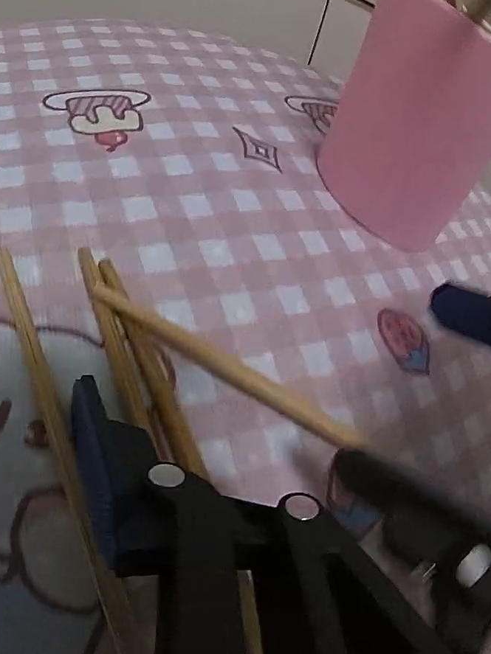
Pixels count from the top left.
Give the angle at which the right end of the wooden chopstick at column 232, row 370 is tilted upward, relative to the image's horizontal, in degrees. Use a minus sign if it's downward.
-31

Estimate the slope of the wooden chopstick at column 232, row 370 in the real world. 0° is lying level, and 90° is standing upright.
2°

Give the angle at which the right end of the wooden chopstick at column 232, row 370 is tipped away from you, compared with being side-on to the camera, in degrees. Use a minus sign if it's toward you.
10

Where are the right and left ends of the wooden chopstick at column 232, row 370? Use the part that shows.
column 365, row 452 and column 95, row 289

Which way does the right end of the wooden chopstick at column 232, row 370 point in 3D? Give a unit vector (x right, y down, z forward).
x=0.86, y=0.50, z=0.13

